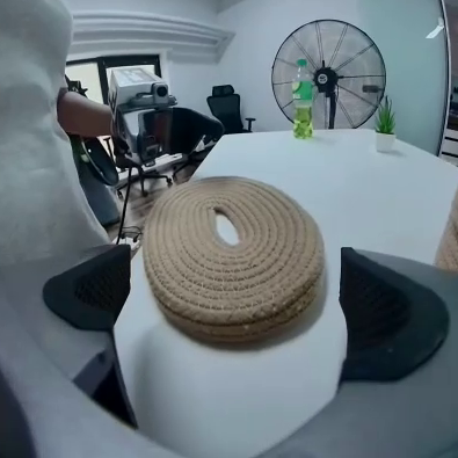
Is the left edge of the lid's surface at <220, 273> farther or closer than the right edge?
farther
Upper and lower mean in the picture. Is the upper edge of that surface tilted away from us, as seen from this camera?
yes
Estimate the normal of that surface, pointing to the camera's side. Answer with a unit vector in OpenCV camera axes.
[-0.13, -0.74, -0.66]
